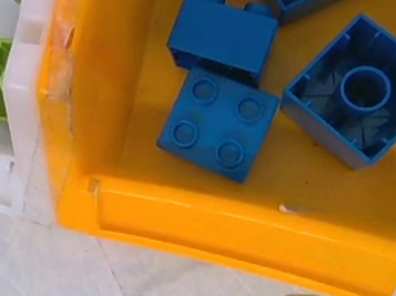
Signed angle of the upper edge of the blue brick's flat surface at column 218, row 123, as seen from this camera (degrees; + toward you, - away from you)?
-6
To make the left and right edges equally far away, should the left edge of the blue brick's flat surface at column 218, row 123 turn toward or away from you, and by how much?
turn it 2° toward me
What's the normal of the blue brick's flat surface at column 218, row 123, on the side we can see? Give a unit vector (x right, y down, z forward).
[-0.07, -0.06, -1.00]
